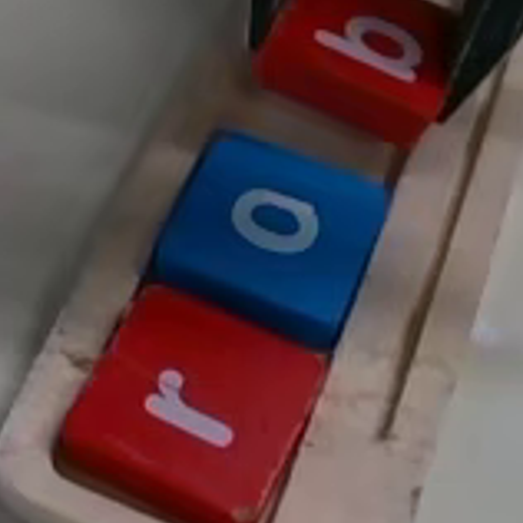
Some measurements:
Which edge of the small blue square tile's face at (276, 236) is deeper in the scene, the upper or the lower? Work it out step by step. Normal (right, down, forward): (0.17, -0.58, -0.79)
Result: upper
